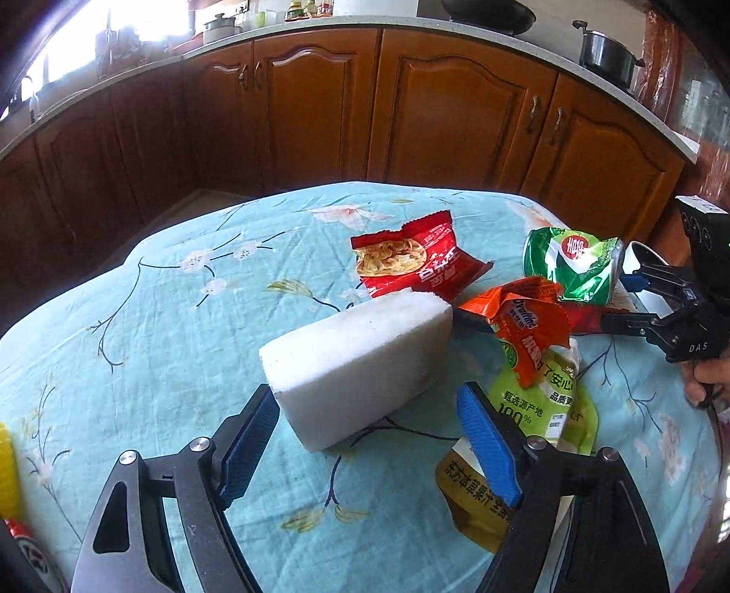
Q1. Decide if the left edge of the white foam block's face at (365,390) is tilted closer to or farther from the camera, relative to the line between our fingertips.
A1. closer

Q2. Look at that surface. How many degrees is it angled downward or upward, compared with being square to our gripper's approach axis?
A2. 19° down

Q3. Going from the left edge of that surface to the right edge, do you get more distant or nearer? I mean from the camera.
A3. more distant

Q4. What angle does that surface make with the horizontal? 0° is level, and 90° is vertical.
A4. 75°

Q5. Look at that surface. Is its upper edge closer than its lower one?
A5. yep

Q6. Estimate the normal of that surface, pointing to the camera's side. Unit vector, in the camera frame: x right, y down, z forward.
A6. x=0.54, y=0.45, z=-0.71

